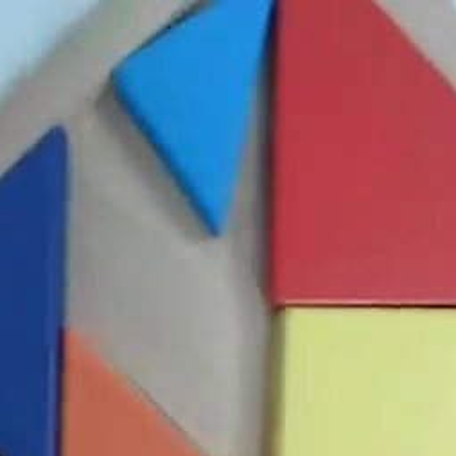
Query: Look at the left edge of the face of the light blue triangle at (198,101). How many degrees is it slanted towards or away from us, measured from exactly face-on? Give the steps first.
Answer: Normal (right, down, forward): x=0.01, y=-0.21, z=-0.98
Result: 2 deg away from us
